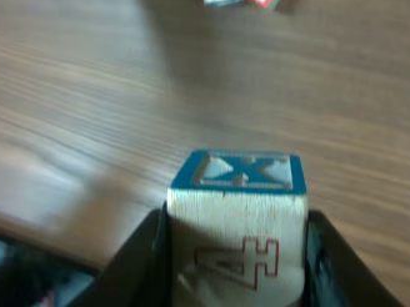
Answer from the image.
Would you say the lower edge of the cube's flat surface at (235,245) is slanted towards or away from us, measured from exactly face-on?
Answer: Away.
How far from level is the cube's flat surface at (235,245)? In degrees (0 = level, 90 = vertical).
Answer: 11°.
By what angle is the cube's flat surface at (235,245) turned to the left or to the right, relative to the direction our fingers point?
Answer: Left by 5°.
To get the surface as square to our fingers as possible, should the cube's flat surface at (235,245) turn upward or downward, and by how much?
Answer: Turn it down by 19°.
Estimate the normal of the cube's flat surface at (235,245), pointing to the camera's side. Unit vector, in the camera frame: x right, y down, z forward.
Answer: (-0.18, 0.27, -0.95)
